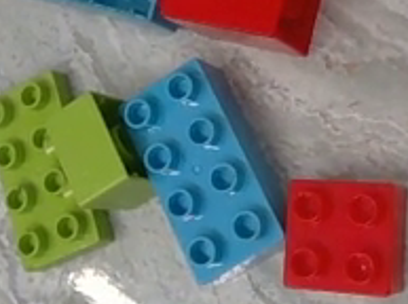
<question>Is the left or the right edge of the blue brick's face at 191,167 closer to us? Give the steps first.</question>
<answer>Normal (right, down, forward): (-0.41, -0.10, -0.91)
Result: the right edge</answer>
